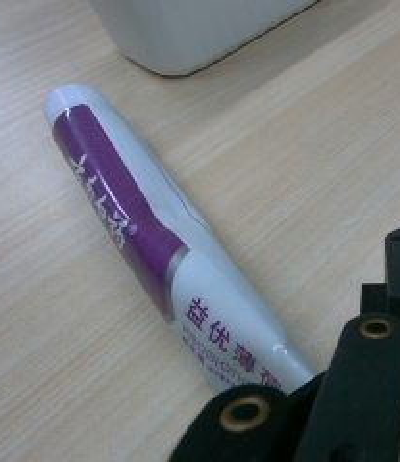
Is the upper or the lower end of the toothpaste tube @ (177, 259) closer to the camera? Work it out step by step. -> Ends: upper (61, 86); lower (276, 406)
Axis, lower to upper (right, down, forward): [-0.42, -0.62, 0.66]
Result: the lower end
